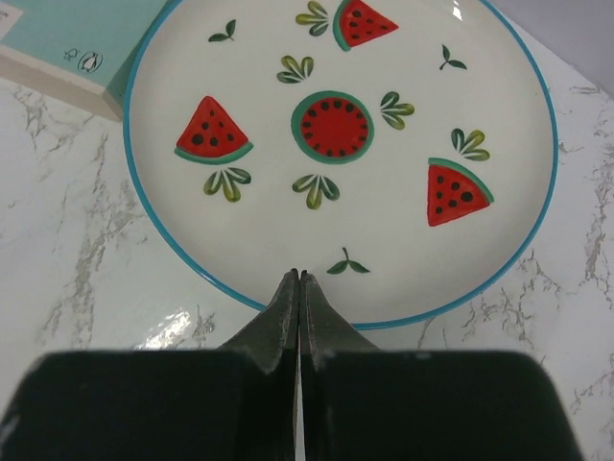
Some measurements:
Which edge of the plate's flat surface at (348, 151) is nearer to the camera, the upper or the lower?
lower
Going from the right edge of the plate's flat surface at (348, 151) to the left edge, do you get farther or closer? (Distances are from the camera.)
closer
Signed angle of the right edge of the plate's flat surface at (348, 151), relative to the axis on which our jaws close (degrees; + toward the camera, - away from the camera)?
-4
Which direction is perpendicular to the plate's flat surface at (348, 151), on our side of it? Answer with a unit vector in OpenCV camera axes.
[0.07, -0.25, -0.96]
